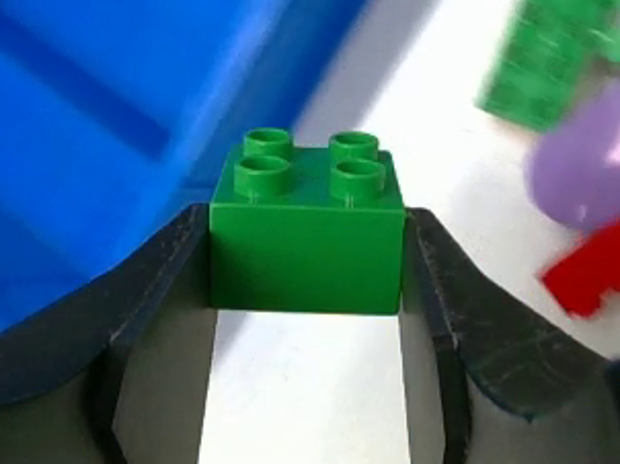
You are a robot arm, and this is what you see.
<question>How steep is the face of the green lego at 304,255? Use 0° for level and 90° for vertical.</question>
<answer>26°.</answer>
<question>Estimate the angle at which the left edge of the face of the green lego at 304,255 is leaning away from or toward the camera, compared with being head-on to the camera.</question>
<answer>4° away from the camera.</answer>
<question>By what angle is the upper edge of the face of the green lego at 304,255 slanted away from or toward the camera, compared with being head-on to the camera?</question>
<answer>26° toward the camera.</answer>
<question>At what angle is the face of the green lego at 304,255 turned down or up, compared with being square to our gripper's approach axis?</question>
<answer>33° up.</answer>
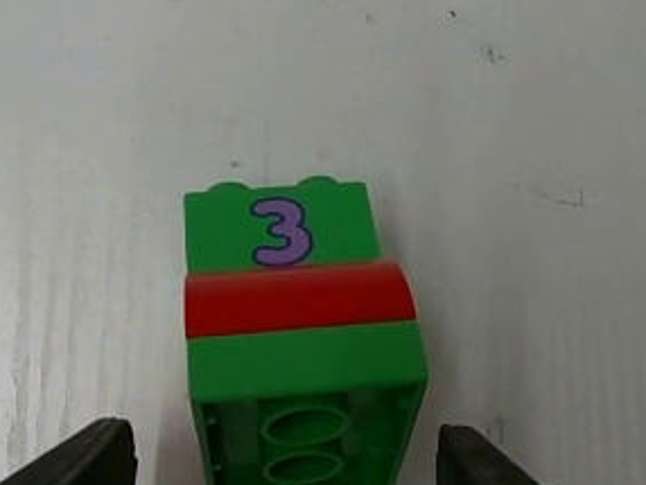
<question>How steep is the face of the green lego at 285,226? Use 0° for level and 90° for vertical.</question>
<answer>33°.</answer>
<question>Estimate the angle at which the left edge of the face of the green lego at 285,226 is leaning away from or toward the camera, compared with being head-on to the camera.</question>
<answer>0°.</answer>
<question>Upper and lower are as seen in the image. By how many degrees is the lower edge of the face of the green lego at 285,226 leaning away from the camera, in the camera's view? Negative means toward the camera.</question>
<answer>-45</answer>
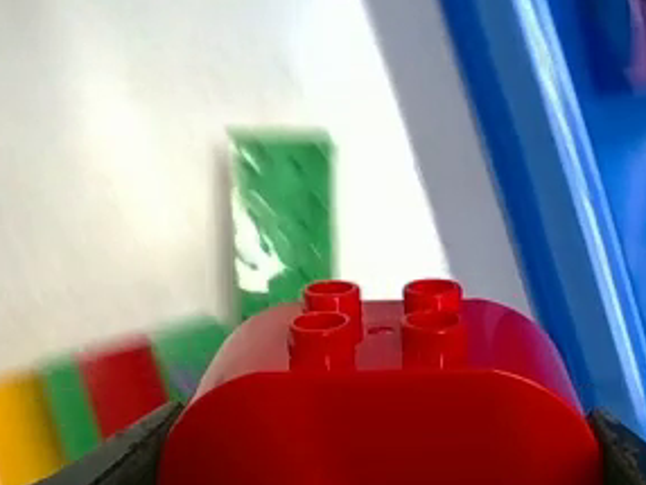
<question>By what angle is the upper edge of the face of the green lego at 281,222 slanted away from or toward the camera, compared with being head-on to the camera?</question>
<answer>6° away from the camera.</answer>
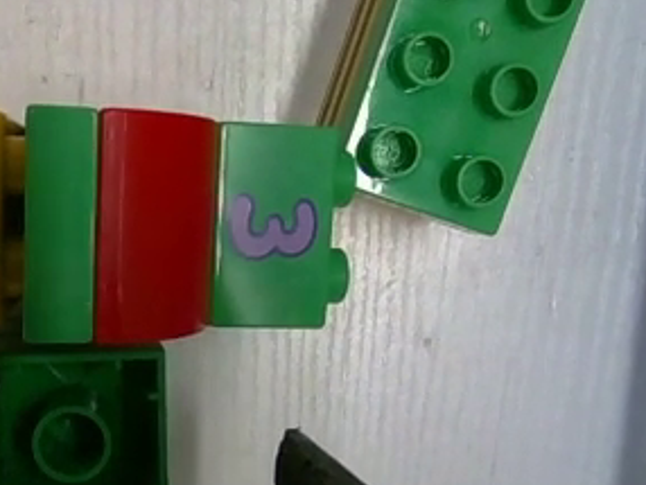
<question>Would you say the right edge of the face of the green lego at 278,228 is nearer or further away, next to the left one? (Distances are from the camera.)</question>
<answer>Further away.</answer>
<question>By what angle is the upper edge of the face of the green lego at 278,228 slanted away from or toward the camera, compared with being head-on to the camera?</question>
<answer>4° toward the camera.</answer>
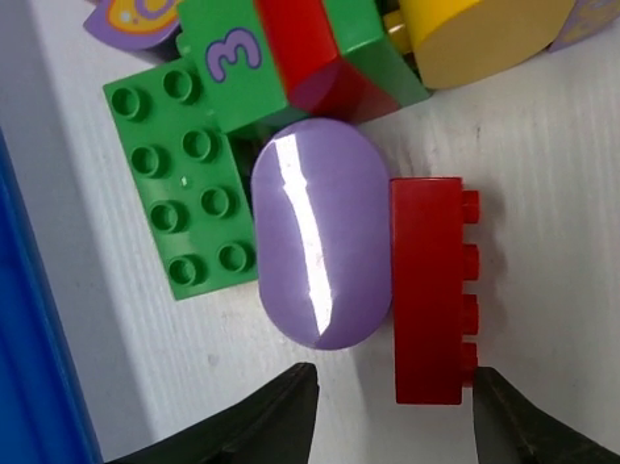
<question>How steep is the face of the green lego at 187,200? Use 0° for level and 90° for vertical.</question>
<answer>3°.</answer>
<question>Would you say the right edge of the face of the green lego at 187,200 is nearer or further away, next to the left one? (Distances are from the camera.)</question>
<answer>Nearer.</answer>
